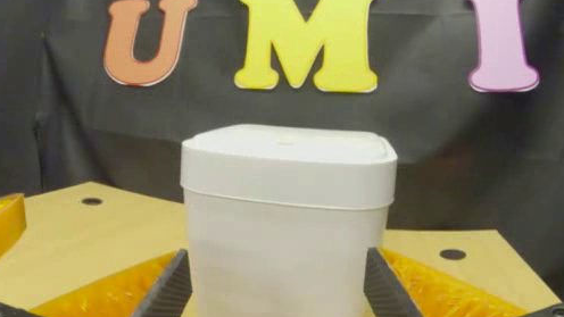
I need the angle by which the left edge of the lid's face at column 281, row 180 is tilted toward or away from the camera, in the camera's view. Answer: Away from the camera by 12°.
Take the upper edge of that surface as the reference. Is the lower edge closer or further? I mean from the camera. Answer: Further.
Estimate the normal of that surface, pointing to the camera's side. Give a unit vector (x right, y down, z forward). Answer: (-0.20, 0.18, -0.96)
